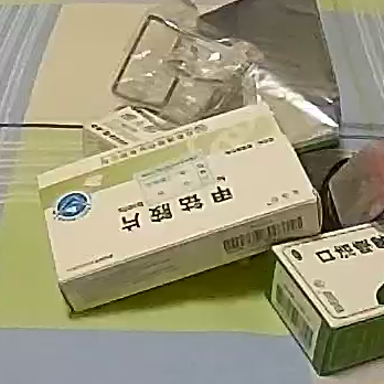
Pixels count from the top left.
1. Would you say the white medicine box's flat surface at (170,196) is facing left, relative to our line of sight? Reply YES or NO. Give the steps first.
Normal (right, down, forward): (-0.15, -0.61, -0.78)
Result: YES
